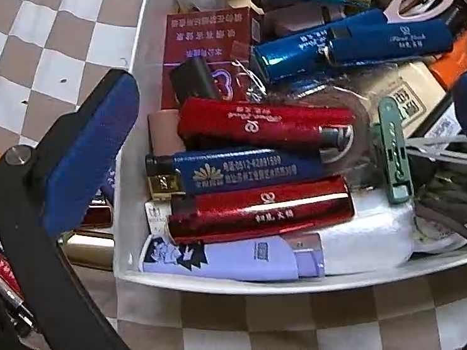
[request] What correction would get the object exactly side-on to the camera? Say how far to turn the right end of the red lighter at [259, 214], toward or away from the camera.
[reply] Turn it toward the camera by 4 deg
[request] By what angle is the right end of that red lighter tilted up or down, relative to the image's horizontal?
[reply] Up by 8 deg
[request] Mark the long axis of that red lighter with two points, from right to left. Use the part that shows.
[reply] [350, 195] and [166, 223]
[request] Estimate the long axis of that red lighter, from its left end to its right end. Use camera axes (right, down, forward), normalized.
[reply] (0.99, -0.14, 0.01)
